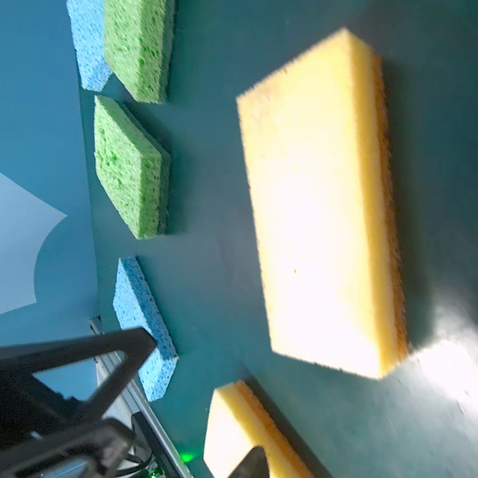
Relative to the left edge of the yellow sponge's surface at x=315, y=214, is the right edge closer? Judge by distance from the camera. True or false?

true

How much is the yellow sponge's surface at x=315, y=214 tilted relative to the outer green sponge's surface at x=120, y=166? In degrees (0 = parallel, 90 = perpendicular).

1 degree

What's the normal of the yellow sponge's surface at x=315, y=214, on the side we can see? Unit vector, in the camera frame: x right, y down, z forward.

x=-0.87, y=0.11, z=-0.48

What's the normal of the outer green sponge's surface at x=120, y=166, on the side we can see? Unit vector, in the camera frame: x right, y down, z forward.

x=-0.87, y=0.09, z=-0.49

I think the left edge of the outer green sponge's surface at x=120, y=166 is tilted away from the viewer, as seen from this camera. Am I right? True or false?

true

